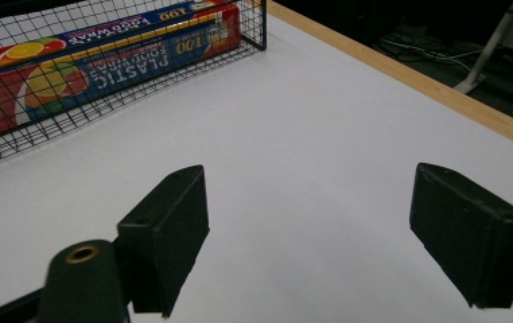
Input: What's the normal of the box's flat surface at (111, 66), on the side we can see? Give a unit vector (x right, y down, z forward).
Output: x=0.60, y=0.54, z=-0.58
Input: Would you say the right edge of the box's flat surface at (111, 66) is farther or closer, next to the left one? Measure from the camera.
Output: Farther
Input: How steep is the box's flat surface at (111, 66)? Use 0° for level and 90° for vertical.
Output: 86°
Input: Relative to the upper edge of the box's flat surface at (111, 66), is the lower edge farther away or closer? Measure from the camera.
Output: Farther away
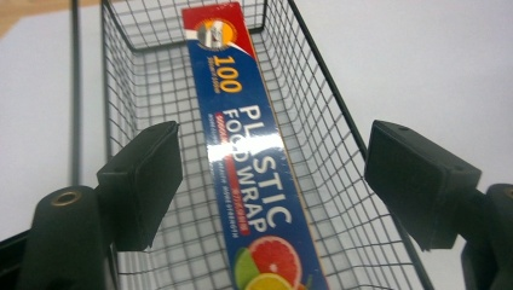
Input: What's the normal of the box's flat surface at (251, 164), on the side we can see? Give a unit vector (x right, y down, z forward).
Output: x=0.02, y=-0.41, z=-0.91
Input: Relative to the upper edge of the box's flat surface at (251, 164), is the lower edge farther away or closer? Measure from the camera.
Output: Closer
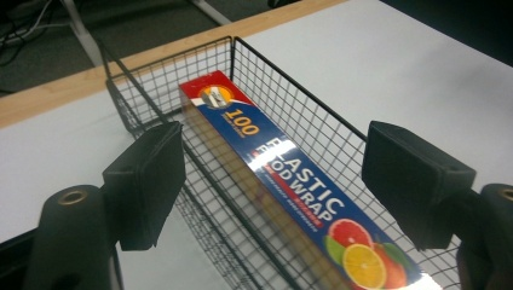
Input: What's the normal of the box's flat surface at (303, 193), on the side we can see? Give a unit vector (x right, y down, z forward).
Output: x=0.09, y=-0.59, z=-0.80
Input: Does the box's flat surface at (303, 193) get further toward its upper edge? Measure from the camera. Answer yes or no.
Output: Yes
